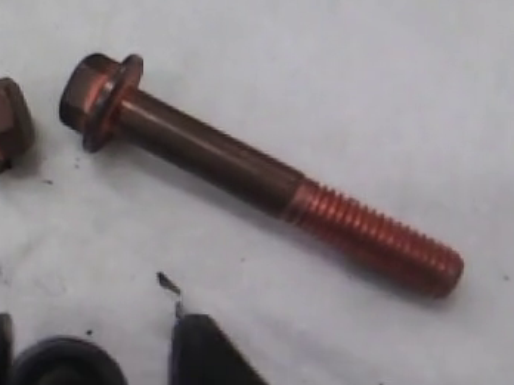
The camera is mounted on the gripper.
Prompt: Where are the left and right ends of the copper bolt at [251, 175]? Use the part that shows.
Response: [69, 80] and [457, 283]

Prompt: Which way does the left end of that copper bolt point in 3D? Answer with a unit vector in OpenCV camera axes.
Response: x=-0.88, y=-0.48, z=-0.03

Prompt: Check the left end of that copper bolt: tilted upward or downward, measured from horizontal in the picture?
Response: Upward.

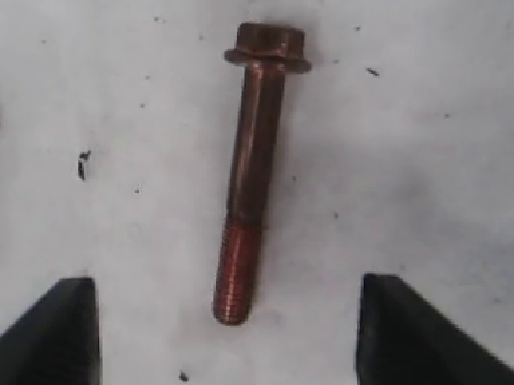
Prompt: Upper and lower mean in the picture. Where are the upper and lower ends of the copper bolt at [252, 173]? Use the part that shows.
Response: [275, 24] and [230, 325]

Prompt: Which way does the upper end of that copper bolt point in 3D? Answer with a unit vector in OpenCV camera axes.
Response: x=0.14, y=-0.95, z=-0.28

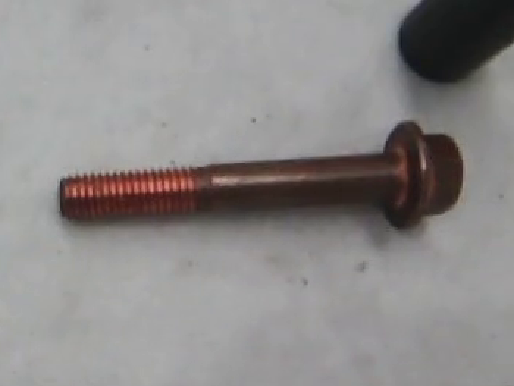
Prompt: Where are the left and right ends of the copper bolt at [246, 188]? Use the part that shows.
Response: [59, 201] and [463, 172]

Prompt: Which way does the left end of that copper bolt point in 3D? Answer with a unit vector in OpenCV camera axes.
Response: x=-0.98, y=0.05, z=-0.21

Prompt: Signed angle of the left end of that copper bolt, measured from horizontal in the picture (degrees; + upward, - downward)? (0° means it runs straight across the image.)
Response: -4

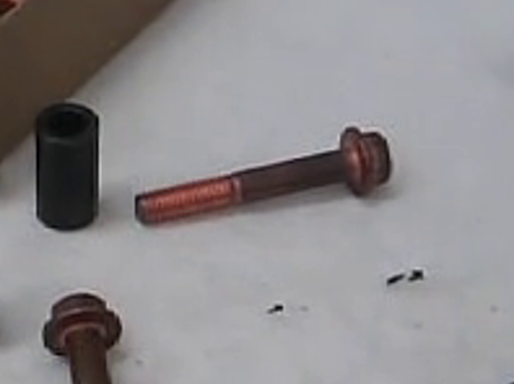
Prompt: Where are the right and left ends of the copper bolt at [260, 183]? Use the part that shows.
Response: [390, 154] and [135, 211]

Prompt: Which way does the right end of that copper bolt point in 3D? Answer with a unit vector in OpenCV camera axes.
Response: x=0.93, y=-0.21, z=0.30

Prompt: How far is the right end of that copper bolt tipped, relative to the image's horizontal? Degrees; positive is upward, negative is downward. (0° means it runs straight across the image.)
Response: 13

